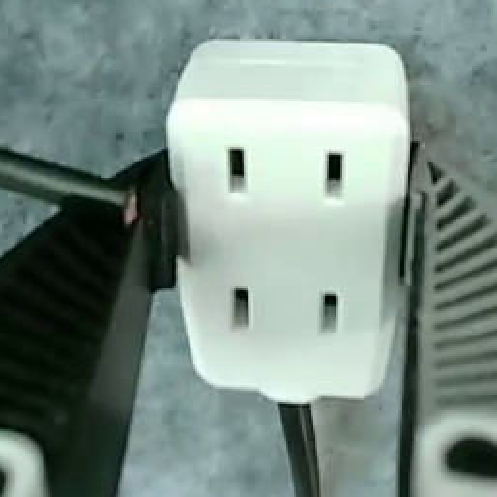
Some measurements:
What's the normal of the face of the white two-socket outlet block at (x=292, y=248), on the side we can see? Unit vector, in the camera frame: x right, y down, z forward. (-0.11, 0.72, -0.69)
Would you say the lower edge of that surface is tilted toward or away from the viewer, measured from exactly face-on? away
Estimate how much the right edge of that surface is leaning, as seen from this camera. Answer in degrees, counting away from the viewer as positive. -6
